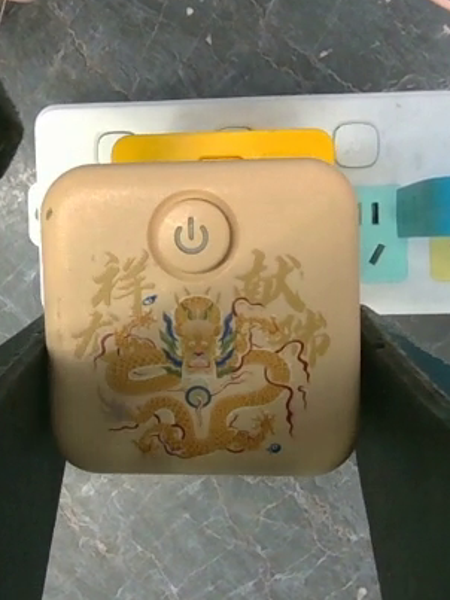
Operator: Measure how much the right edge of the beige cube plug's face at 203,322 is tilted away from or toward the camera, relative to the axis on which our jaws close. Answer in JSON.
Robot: {"direction": "toward", "degrees": 3}
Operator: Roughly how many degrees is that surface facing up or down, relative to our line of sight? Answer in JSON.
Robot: {"direction": "down", "degrees": 9}
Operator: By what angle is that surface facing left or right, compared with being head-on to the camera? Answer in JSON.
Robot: {"direction": "left", "degrees": 4}
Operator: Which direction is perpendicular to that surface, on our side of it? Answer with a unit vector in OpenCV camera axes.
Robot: (-0.03, 0.12, -0.99)
